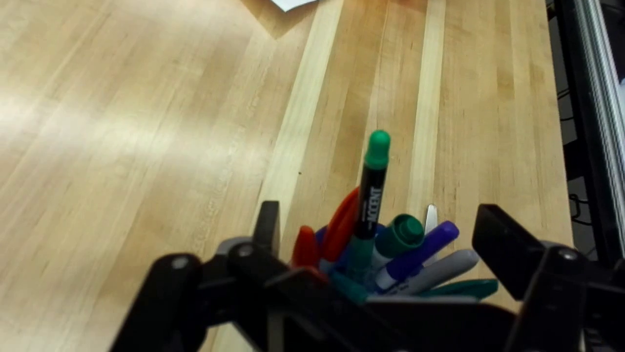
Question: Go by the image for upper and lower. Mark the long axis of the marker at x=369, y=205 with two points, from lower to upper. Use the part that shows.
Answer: x=355, y=281 and x=382, y=130

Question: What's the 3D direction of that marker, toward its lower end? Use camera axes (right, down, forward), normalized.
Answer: (-0.05, 0.82, 0.57)

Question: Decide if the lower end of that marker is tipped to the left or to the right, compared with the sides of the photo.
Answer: left

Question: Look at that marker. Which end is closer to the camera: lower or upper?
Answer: upper

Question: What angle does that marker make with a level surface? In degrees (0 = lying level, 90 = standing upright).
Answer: 54°

